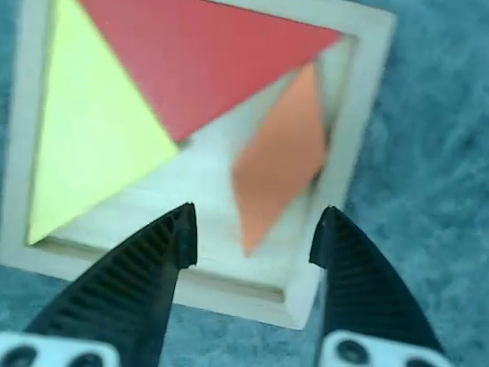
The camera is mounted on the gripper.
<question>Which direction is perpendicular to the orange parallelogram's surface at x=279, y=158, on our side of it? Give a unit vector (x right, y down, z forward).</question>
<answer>[0.00, 0.29, -0.96]</answer>
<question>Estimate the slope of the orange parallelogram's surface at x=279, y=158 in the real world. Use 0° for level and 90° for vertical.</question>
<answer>1°</answer>
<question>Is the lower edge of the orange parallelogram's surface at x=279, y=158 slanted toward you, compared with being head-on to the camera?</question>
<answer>No</answer>
